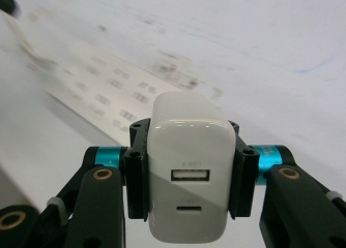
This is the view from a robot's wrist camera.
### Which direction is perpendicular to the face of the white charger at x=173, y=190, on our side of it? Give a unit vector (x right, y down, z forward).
x=0.05, y=0.31, z=-0.95

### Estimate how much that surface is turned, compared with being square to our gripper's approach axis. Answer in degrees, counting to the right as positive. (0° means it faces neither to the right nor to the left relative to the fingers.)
-1

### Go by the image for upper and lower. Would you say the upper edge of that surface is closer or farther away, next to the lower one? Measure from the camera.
closer

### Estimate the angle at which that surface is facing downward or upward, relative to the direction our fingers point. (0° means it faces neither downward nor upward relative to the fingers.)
0 deg

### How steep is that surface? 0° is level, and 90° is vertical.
39 deg

